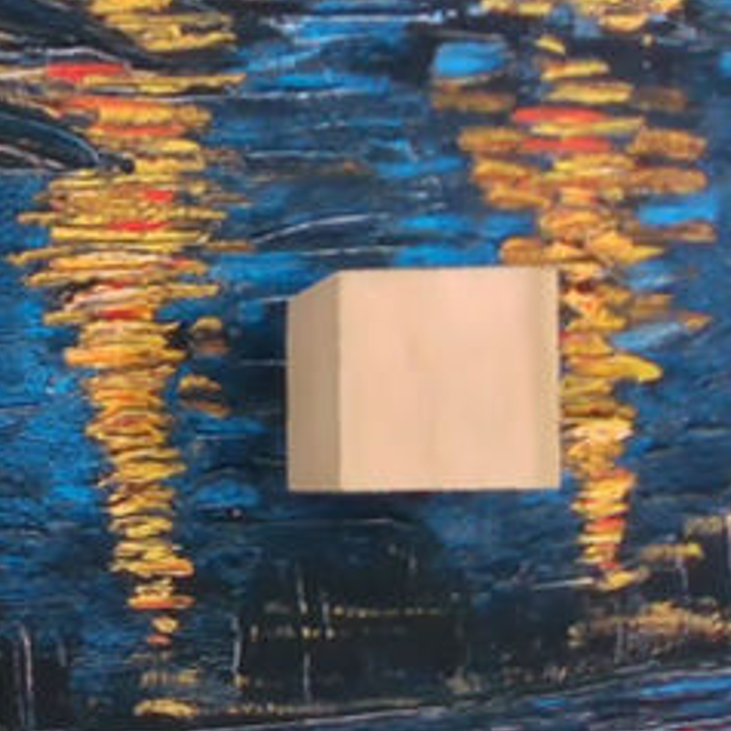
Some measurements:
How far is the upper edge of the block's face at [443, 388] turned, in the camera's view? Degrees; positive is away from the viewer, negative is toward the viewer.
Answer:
4
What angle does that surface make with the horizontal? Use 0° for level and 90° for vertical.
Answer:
1 degree
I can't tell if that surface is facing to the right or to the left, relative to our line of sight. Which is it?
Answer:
right
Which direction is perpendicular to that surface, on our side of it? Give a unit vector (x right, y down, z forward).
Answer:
(0.29, -0.08, -0.95)
